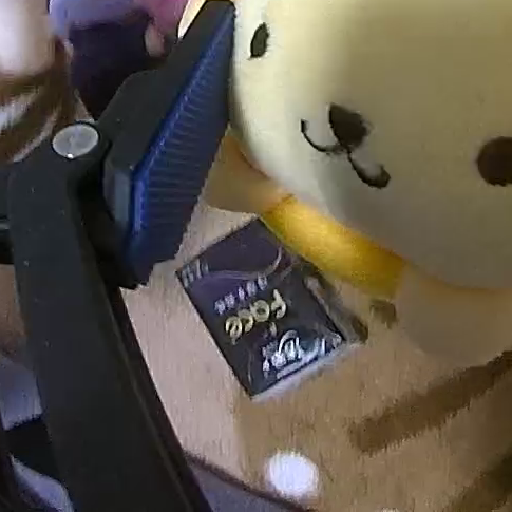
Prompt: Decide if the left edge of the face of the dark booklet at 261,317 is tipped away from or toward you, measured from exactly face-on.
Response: away

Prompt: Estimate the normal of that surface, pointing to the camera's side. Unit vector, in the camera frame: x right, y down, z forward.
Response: [-0.38, -0.21, -0.90]

